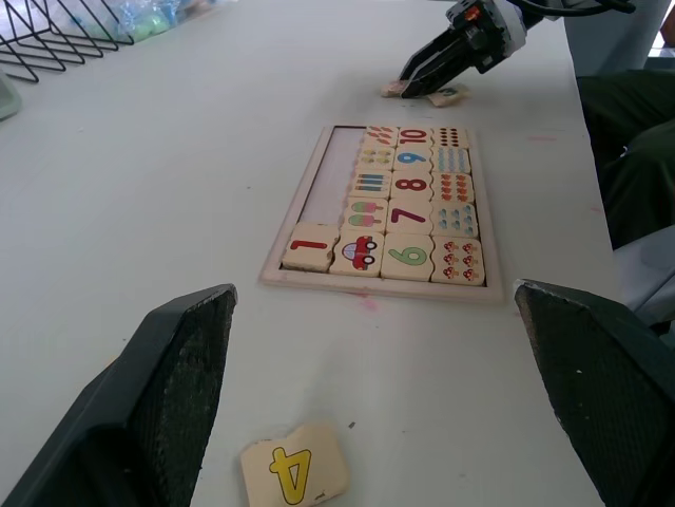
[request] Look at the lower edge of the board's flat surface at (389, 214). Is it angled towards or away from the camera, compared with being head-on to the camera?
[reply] towards the camera
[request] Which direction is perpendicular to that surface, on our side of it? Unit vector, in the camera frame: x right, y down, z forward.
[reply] (-0.03, -0.74, -0.67)
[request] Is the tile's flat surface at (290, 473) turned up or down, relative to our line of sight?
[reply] up
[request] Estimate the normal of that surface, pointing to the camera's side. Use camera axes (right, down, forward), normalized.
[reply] (-0.03, -0.74, -0.67)
